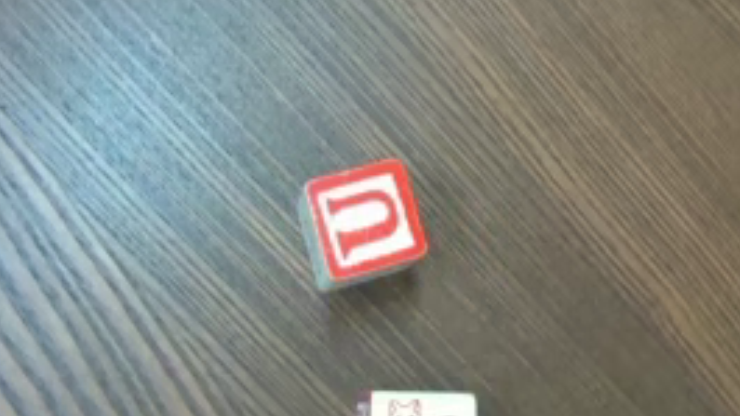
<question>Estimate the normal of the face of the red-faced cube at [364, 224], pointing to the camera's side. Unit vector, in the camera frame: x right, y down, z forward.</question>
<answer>(0.12, -0.21, -0.97)</answer>
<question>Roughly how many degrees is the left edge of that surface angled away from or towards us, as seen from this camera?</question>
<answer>7° towards.</answer>
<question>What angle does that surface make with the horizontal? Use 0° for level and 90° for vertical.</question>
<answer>1°.</answer>
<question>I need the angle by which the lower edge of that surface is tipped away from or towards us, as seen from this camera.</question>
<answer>11° towards.</answer>
